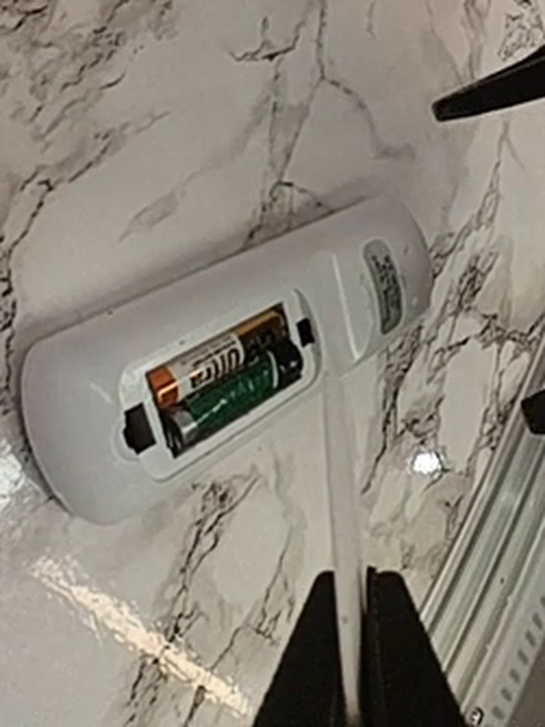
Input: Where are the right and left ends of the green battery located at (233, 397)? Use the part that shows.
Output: (301, 353) and (165, 440)
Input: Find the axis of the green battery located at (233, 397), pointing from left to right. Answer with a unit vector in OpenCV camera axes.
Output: [0.67, -0.43, 0.61]
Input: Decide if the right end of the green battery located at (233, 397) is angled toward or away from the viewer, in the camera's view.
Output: away from the viewer
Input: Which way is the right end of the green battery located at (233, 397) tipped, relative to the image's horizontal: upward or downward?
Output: upward
